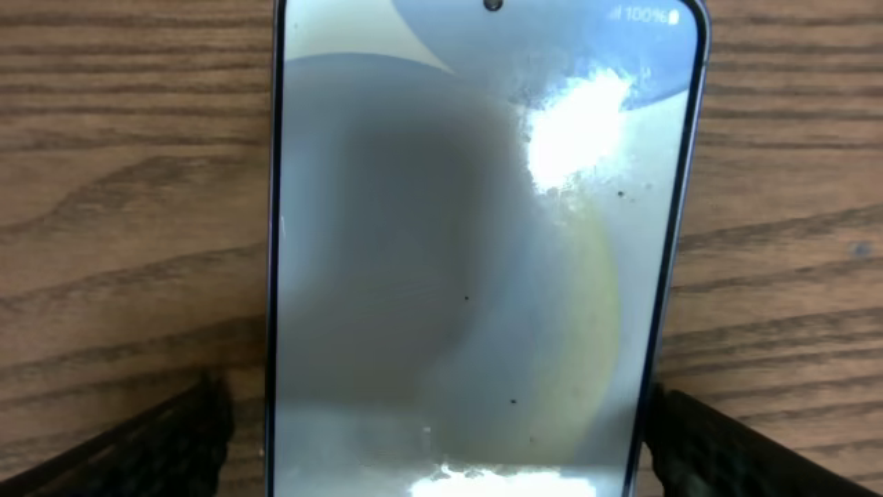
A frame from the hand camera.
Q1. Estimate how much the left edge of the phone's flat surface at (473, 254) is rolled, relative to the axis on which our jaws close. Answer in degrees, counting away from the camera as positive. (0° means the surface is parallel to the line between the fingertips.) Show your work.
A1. Normal (right, down, forward): x=0.00, y=0.15, z=-0.99
Line between the fingertips: x=1.00, y=0.01, z=0.00
Result: 0

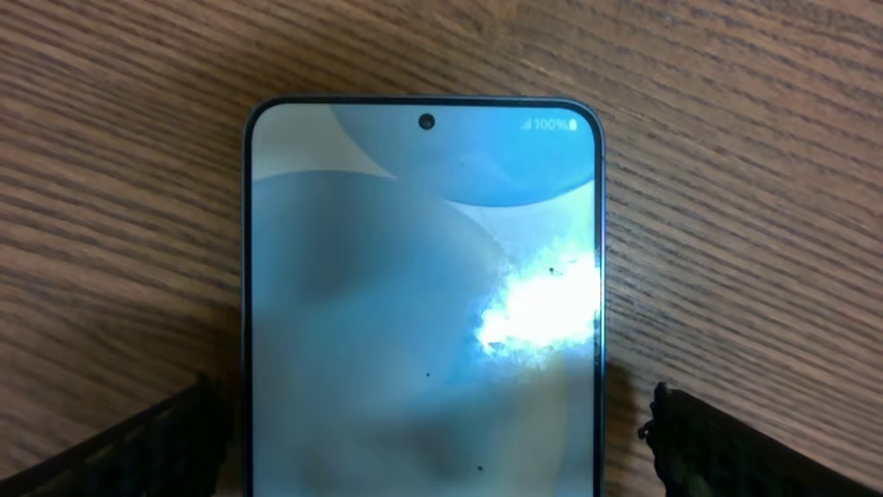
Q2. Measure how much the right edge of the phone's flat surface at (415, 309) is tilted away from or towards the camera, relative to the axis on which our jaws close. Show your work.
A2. Normal (right, down, forward): x=0.06, y=0.00, z=-1.00
Line between the fingertips: x=1.00, y=0.01, z=0.00
Result: away by 3 degrees

